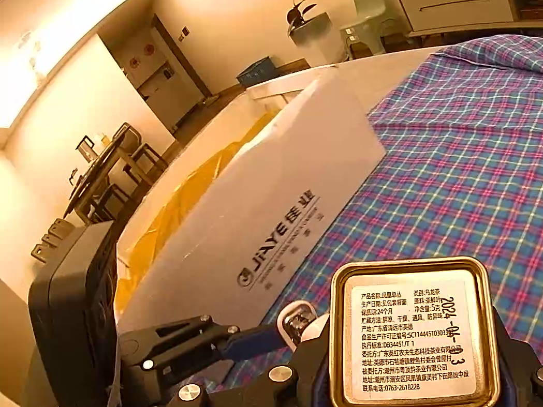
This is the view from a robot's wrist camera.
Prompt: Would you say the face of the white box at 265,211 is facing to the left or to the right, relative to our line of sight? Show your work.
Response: Normal (right, down, forward): (0.47, 0.17, -0.87)
Result: to the right

